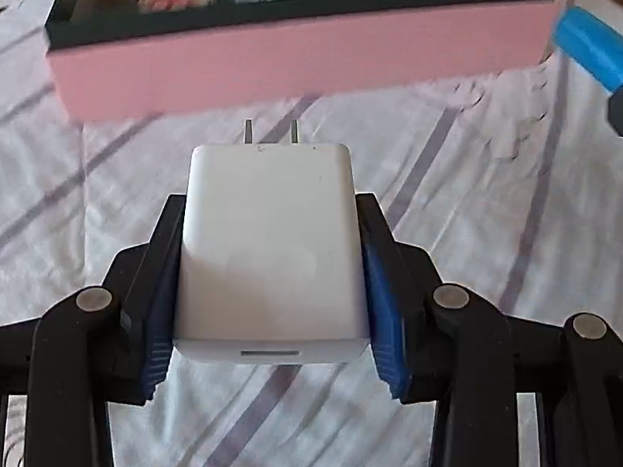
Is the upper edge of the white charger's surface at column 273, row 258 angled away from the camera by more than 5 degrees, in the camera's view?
Yes.

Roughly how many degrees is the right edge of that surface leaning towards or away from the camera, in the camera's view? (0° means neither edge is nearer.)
0 degrees.

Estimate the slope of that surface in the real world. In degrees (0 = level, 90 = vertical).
8 degrees.

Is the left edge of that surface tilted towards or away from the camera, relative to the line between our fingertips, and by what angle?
2 degrees away.

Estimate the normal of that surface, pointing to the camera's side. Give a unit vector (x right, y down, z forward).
(0.06, -0.41, -0.91)

